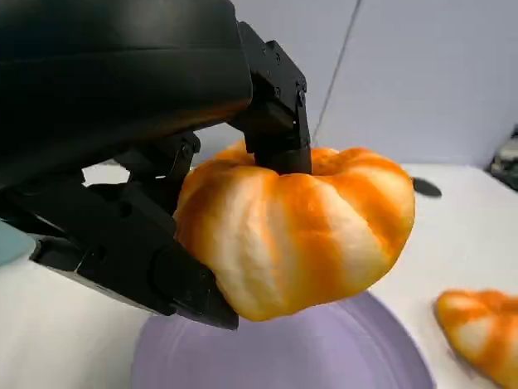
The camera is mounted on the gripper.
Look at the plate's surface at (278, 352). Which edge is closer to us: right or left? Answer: left
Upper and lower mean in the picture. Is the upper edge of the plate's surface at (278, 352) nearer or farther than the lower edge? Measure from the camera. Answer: farther
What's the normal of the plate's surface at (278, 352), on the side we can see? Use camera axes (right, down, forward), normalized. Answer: x=0.17, y=-0.82, z=-0.55
